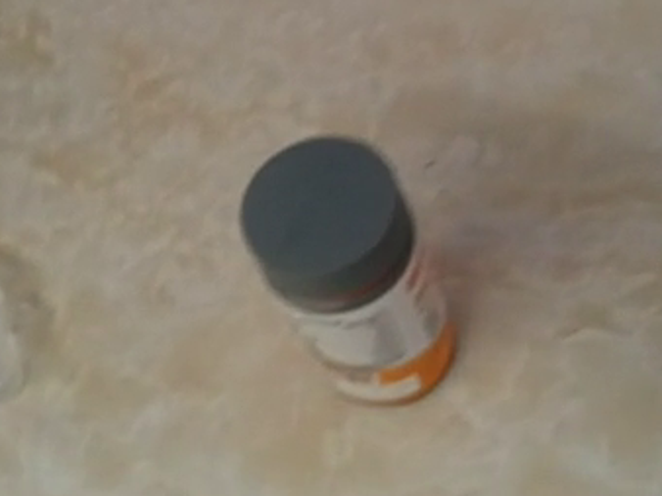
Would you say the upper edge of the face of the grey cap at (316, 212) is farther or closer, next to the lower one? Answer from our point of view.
Farther.

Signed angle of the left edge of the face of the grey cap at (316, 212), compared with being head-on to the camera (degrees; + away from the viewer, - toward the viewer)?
18

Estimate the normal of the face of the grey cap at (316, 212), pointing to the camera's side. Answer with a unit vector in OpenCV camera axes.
[-0.26, -0.46, -0.85]

